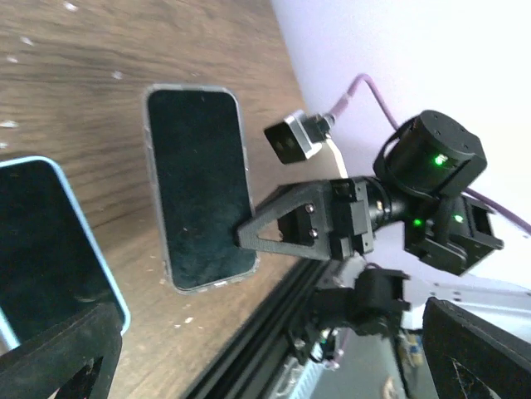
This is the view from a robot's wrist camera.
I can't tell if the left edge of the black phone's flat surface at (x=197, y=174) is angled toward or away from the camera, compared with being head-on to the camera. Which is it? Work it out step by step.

Normal (right, down, forward): x=0.54, y=0.02, z=-0.84
Result: toward the camera

